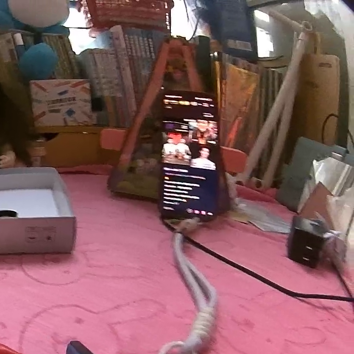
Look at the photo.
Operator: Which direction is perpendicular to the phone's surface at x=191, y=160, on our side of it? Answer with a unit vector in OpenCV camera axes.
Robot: [0.00, -0.13, -0.99]
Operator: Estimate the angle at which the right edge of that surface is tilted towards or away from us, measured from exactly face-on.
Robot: away from us by 3 degrees
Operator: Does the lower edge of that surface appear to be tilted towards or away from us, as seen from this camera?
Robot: towards us
